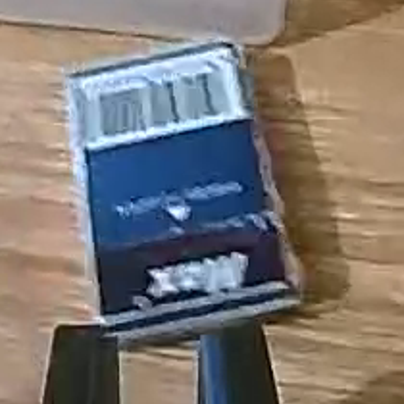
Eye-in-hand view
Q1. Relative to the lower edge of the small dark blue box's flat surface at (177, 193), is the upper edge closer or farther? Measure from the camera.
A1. farther

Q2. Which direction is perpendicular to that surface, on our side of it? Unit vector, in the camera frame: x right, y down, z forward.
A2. x=-0.16, y=-0.56, z=-0.81

